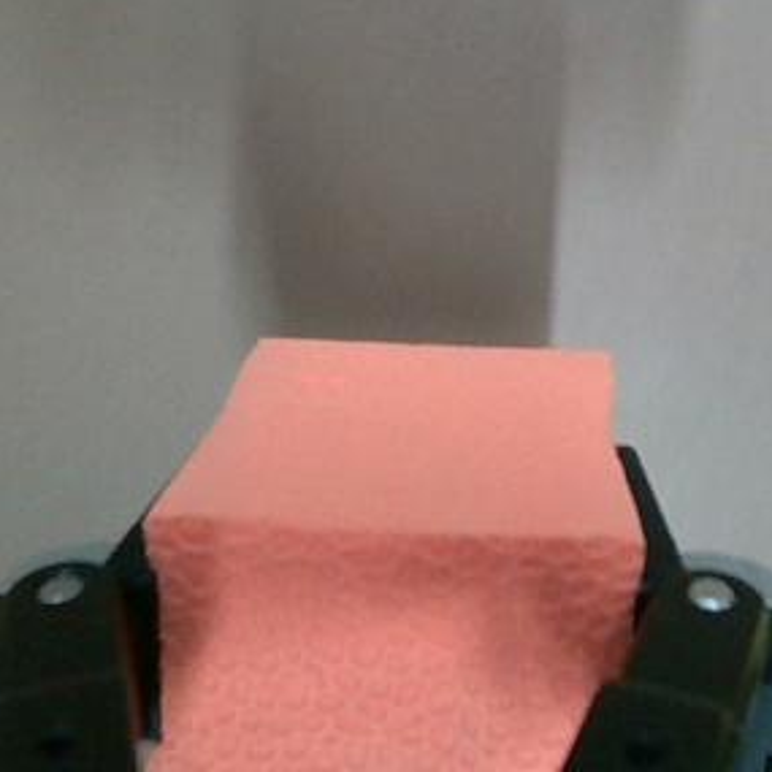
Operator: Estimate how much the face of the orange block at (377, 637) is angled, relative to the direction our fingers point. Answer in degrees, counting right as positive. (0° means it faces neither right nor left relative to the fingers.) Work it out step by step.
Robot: Normal (right, down, forward): [-0.14, 0.38, -0.91]
Fingers: [0.09, -0.32, 0.94]
Result: -3
